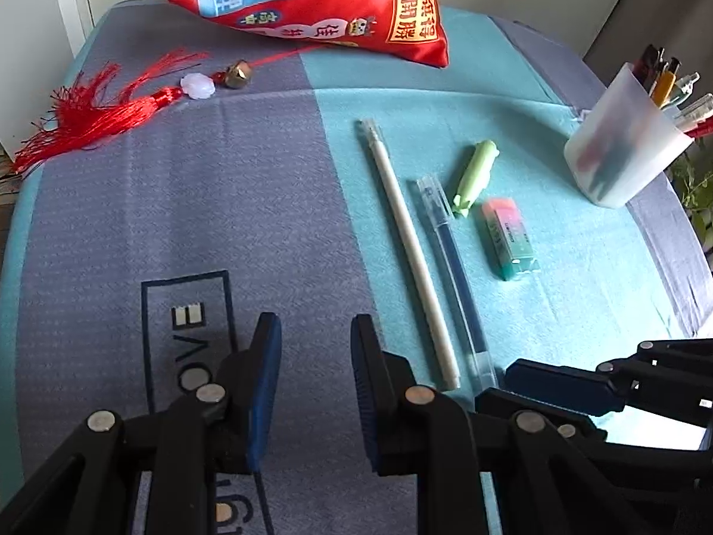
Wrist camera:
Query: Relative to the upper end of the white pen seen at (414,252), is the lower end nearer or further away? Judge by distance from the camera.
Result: nearer
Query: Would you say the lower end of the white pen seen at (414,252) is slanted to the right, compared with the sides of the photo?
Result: yes
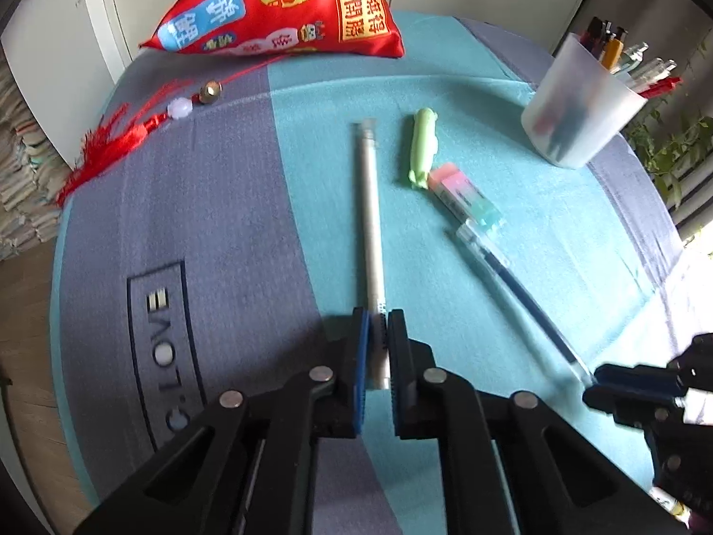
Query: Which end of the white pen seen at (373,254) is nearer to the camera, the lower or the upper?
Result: the lower end
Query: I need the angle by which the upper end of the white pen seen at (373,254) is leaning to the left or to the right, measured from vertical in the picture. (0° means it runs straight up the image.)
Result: to the left by 4 degrees
